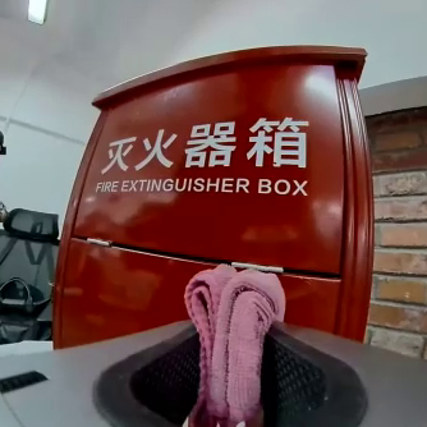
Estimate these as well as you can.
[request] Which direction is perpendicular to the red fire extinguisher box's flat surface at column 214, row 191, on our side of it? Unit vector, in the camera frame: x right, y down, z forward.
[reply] [-0.36, -0.22, -0.91]
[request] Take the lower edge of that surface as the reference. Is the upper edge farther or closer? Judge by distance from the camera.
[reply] Farther.
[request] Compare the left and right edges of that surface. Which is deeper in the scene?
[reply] Left.
